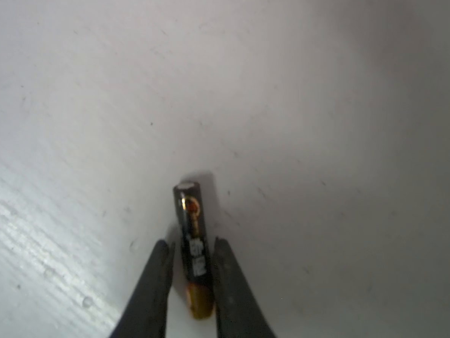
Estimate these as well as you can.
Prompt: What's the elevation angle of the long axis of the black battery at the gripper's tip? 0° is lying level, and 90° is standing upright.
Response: 1 deg.

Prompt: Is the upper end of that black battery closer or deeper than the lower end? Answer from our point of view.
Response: Closer.

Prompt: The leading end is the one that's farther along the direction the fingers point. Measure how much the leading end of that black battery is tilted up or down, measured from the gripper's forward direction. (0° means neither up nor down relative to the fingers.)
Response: Up by 64 deg.

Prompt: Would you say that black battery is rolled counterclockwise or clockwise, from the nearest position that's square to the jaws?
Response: Counterclockwise.

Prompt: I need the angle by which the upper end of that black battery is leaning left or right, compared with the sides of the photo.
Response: Left by 7 deg.

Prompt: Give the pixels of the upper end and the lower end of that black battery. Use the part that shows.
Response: [186, 181] and [204, 319]

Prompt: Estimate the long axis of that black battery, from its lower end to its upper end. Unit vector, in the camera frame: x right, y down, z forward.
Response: [-0.12, -0.96, -0.25]

